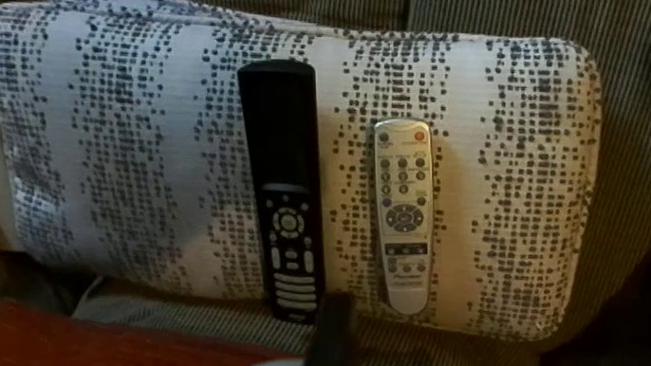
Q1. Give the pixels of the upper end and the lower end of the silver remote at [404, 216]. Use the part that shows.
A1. [403, 118] and [405, 313]

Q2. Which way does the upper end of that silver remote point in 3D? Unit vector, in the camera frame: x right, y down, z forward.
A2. (-0.05, -0.97, -0.24)

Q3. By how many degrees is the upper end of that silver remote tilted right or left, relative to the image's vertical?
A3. 1° left

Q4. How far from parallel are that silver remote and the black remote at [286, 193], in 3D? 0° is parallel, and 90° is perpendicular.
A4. 6°

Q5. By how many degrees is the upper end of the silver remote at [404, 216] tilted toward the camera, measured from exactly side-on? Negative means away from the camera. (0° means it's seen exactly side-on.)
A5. 17

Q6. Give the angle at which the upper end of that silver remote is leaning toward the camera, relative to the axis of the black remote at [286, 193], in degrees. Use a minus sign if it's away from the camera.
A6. -6

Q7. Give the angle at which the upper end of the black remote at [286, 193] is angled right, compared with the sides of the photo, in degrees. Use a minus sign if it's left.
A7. -5

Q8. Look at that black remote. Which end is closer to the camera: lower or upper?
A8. upper

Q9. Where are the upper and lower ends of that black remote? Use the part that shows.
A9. [275, 60] and [297, 323]

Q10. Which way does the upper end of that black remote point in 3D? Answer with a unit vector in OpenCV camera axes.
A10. (-0.05, -0.94, -0.34)

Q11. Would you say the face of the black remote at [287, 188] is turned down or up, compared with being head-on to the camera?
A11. down

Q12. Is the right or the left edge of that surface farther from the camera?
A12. left

